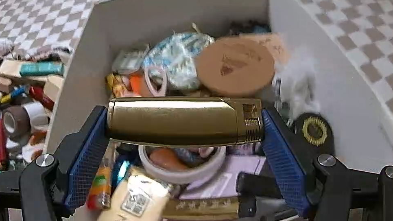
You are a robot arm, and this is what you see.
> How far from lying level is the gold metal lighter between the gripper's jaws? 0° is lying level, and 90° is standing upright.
9 degrees
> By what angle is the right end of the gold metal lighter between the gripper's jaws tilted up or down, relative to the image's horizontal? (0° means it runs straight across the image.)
Down by 1 degree
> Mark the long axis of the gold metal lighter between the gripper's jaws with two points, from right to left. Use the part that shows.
<263, 122> and <106, 118>
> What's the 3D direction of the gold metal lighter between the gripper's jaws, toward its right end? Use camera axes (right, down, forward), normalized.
[1.00, 0.02, 0.03]
